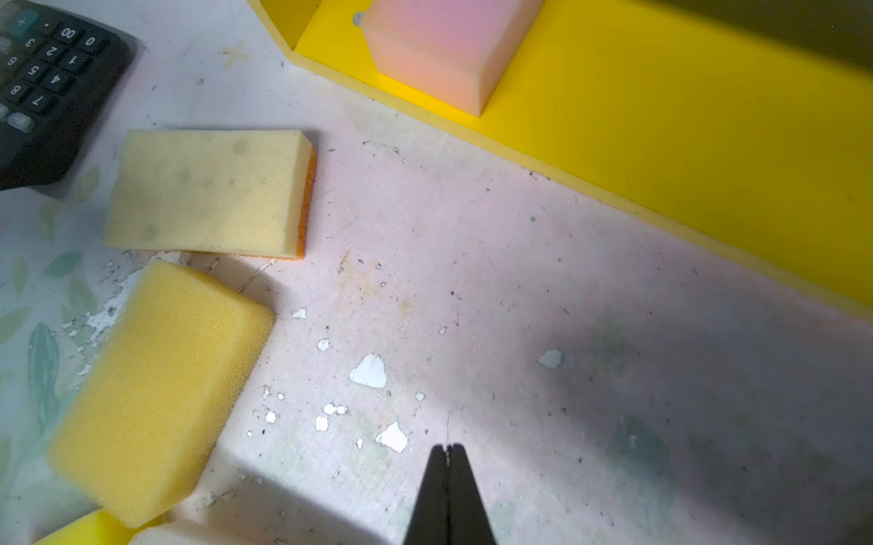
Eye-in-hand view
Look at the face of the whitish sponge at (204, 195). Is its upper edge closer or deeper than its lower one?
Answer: deeper
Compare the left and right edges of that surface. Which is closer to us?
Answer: right
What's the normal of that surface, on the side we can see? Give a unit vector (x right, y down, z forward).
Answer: x=-0.14, y=-0.18, z=-0.97
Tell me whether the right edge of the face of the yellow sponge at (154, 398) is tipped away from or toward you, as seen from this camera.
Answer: toward
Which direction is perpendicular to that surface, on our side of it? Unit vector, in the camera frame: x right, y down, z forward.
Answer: x=-0.14, y=-0.20, z=-0.97
